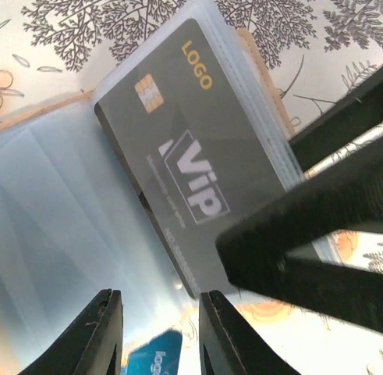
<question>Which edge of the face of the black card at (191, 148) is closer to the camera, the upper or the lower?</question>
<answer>upper</answer>
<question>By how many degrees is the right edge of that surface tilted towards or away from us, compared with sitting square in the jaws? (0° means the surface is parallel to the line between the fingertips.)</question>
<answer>35° towards</answer>
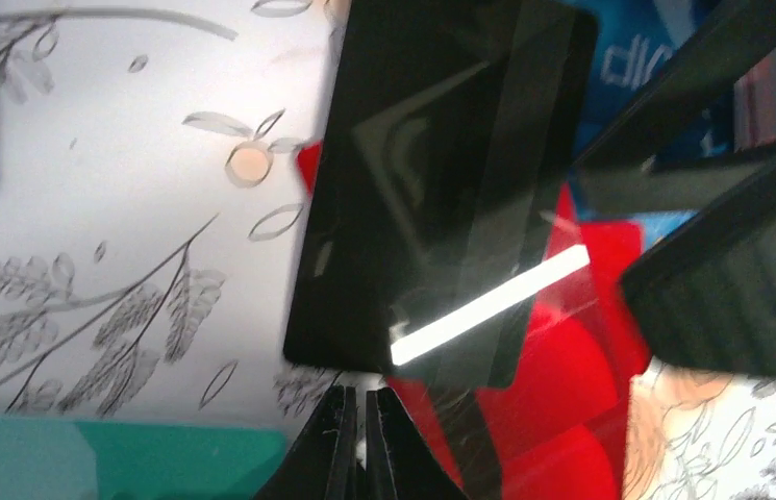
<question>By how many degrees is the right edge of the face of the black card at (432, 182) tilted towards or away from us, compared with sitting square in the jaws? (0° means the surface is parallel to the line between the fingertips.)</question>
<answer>12° away</answer>
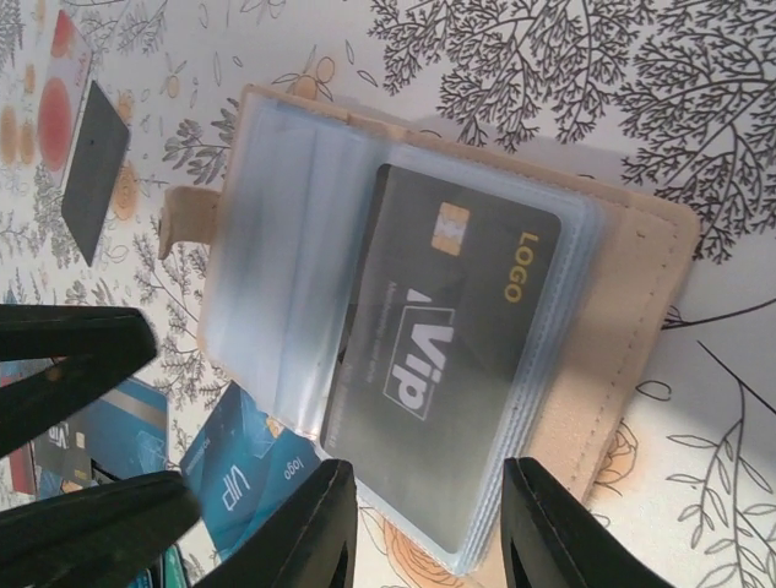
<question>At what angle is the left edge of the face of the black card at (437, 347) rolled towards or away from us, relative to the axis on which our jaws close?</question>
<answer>37° away</answer>
